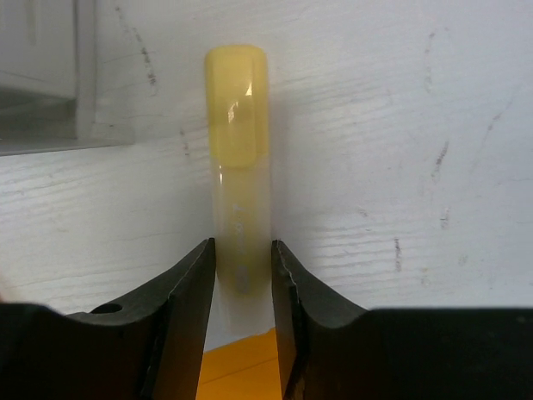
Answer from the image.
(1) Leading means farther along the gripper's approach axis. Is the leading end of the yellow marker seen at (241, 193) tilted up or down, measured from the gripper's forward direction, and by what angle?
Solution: Up by 53 degrees.
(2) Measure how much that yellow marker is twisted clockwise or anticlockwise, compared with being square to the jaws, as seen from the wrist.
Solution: Anticlockwise by 2 degrees.
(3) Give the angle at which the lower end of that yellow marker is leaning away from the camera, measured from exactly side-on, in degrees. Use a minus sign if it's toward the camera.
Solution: 13
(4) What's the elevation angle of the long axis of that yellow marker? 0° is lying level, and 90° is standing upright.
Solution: 2 degrees.
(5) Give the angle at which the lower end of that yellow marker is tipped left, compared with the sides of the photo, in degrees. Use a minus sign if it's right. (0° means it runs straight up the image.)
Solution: -1
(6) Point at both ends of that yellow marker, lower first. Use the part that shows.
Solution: (245, 334) and (238, 46)
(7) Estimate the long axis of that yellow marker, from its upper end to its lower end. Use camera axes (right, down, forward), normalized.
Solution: x=0.01, y=0.98, z=0.20
